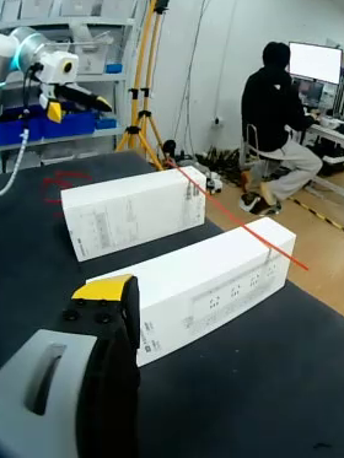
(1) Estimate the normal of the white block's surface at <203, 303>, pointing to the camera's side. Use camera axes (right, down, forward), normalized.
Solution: [0.45, 0.51, -0.73]
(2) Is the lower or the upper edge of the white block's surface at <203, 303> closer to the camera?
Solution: Upper.
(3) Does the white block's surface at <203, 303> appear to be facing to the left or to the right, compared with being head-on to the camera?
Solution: Right.
